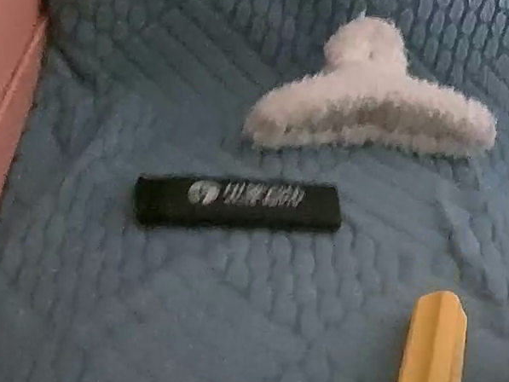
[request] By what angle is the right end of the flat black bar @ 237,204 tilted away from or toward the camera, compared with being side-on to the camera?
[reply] 2° away from the camera
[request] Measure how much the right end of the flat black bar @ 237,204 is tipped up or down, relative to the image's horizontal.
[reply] 4° down
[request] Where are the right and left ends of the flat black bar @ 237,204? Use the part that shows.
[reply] 342,212 and 132,198
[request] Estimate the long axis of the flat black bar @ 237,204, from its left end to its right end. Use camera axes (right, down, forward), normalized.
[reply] x=0.99, y=0.08, z=0.06
